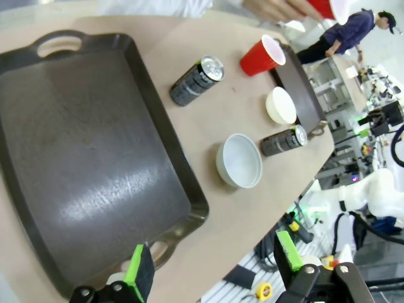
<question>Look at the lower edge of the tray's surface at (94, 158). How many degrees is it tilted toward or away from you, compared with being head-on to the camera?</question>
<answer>Toward me by 14°.</answer>
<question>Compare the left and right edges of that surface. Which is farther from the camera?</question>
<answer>The right edge.</answer>
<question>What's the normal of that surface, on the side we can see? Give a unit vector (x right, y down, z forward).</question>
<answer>x=0.60, y=-0.26, z=-0.75</answer>
